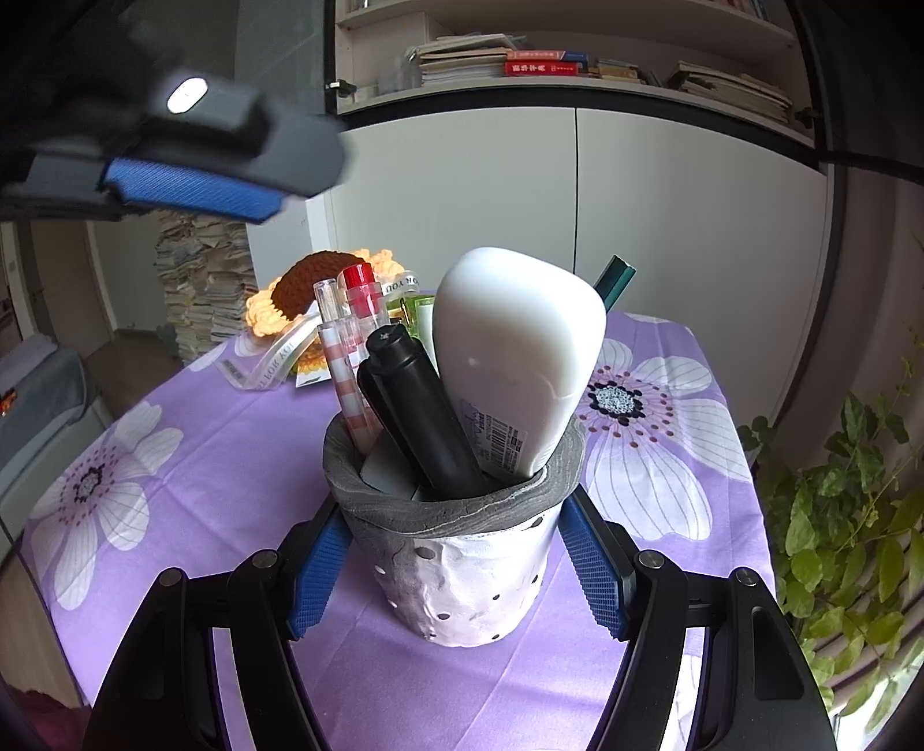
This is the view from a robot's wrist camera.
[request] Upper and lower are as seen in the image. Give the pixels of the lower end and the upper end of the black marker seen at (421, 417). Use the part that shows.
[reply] (469, 504) and (375, 329)
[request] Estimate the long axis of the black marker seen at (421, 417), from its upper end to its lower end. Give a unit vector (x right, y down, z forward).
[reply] (0.33, 0.80, 0.50)
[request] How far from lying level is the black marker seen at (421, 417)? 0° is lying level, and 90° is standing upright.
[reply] 73 degrees
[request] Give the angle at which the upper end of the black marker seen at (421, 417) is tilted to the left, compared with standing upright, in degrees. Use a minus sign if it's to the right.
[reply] 17
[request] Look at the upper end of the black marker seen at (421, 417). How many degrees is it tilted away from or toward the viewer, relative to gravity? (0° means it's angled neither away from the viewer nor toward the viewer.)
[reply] 2 degrees away
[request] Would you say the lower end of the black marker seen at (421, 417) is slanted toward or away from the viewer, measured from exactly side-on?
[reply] Away
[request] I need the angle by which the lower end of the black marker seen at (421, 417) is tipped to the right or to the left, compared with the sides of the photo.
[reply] 28 degrees right
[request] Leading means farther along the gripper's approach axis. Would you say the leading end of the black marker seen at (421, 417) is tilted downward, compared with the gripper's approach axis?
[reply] Yes
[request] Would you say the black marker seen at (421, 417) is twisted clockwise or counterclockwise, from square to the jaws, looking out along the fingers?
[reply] CCW
